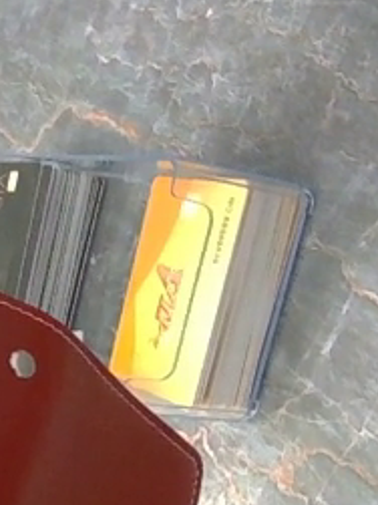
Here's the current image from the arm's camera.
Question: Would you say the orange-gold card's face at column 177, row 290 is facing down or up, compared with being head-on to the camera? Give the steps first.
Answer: Normal (right, down, forward): (-0.77, -0.16, -0.61)
Result: up

